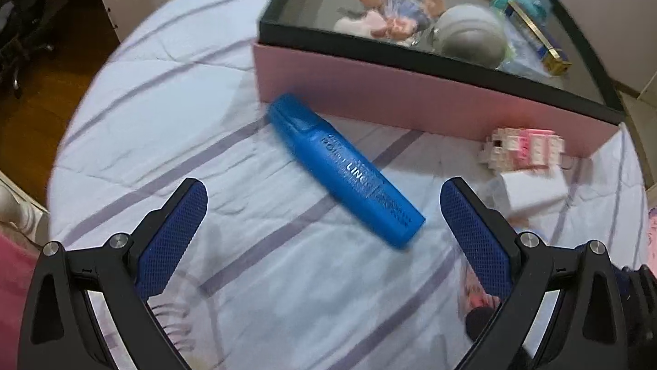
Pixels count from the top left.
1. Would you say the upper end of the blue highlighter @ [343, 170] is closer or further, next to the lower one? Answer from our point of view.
further
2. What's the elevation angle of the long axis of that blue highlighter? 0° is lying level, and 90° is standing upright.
3°
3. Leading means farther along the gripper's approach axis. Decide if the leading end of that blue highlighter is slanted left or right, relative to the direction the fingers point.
left
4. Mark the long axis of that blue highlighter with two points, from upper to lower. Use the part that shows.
[276, 99] and [411, 238]
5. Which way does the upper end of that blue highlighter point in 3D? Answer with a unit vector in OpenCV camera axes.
x=-0.67, y=-0.72, z=0.15
